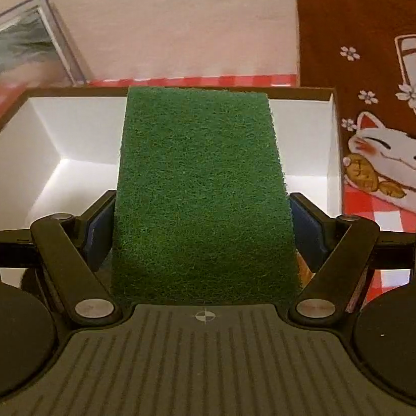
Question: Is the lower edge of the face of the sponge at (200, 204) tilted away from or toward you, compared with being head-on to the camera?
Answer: toward

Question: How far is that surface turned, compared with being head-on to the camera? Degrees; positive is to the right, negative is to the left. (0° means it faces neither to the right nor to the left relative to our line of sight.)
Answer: 2

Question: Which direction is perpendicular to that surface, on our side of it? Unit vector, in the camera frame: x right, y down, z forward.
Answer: (0.04, -0.45, -0.89)

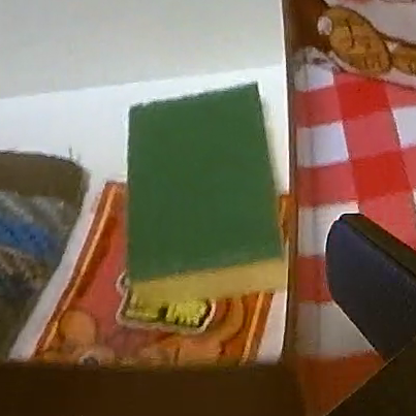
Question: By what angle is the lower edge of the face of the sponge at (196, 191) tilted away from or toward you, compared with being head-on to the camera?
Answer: toward by 38 deg

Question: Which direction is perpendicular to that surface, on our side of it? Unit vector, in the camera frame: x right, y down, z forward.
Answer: (-0.24, -0.57, -0.78)

